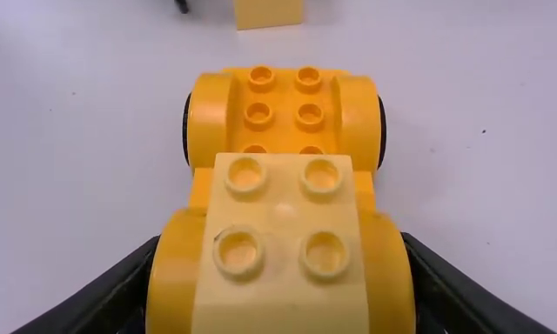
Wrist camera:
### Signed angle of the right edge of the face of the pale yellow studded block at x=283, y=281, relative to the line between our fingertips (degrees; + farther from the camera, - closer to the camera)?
1

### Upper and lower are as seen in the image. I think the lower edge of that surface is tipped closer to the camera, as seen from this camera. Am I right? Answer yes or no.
yes

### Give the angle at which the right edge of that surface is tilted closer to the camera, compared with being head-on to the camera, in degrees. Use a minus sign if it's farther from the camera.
-1

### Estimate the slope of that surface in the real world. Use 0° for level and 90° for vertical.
2°

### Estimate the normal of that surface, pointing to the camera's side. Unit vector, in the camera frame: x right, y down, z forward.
[0.01, -0.50, -0.87]

